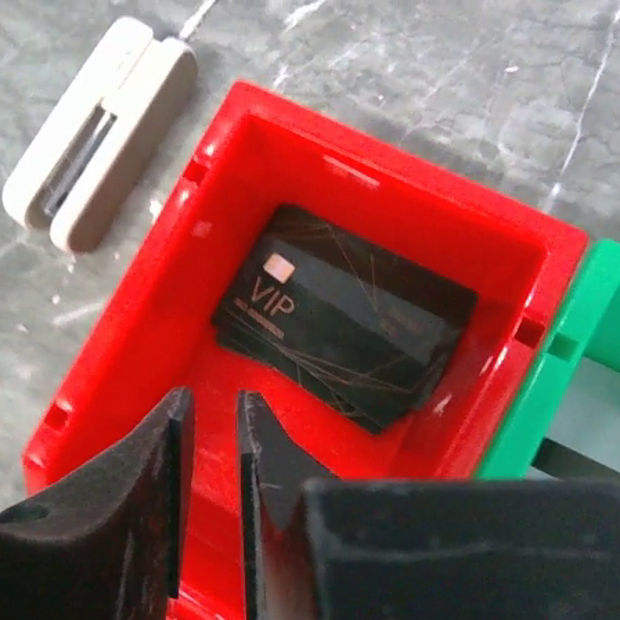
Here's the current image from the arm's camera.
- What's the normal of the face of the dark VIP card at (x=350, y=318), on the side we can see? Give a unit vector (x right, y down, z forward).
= x=-0.03, y=-0.15, z=-0.99
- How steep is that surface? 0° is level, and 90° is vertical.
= 2°
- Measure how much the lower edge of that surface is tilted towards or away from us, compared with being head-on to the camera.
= towards by 8°
